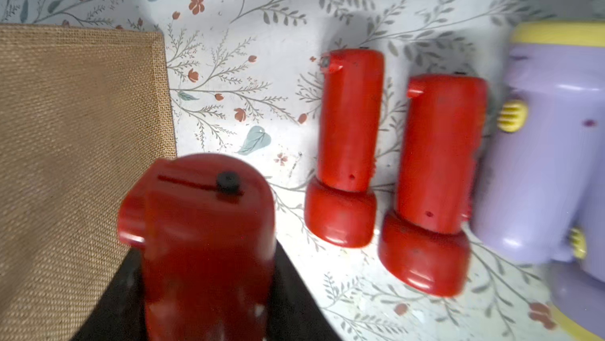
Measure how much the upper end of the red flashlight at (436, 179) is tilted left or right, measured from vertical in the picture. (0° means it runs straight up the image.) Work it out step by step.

Ends: upper (451, 75); lower (420, 290)
Result: 8° right.

